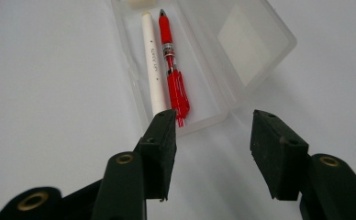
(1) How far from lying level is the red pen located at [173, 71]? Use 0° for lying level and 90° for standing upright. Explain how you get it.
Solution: Ends: upper [159, 9]; lower [184, 125]
Axis, lower to upper (right, down, forward): (-0.19, -0.89, 0.41)
Up: (-0.13, -0.40, -0.91)
Result: 0°
